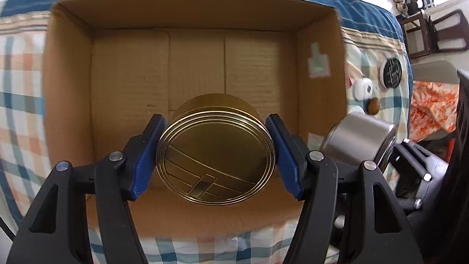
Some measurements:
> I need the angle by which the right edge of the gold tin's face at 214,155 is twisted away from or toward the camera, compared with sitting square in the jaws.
Toward by 2 degrees
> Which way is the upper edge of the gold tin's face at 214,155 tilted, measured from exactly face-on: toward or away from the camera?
Toward
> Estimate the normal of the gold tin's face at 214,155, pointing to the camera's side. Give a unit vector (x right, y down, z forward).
x=0.08, y=0.38, z=-0.92
